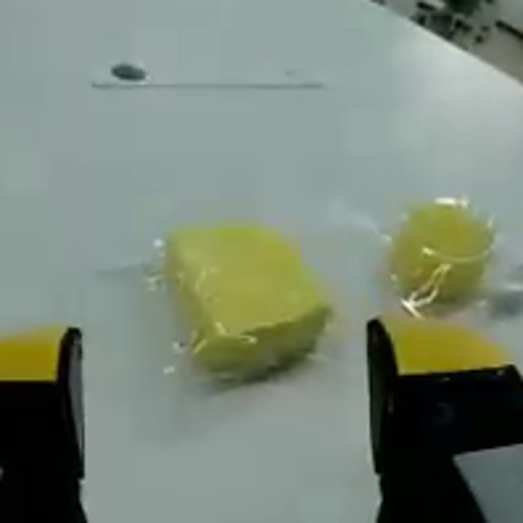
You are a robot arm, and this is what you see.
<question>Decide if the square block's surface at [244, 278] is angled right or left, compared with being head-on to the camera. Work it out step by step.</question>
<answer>Normal (right, down, forward): [0.24, -0.70, -0.67]
Result: right</answer>
